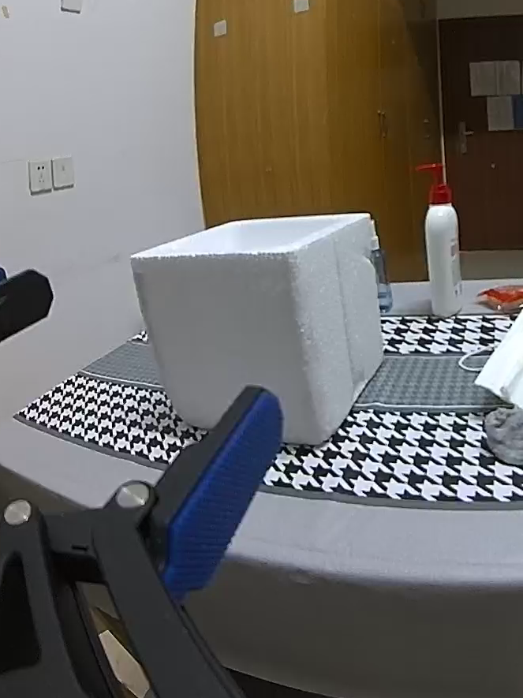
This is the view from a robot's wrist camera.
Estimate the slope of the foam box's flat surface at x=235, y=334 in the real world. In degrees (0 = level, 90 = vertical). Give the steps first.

Normal (right, down, forward): x=-0.49, y=0.40, z=-0.77
Up: x=-0.18, y=-0.92, z=-0.36
Result: 90°

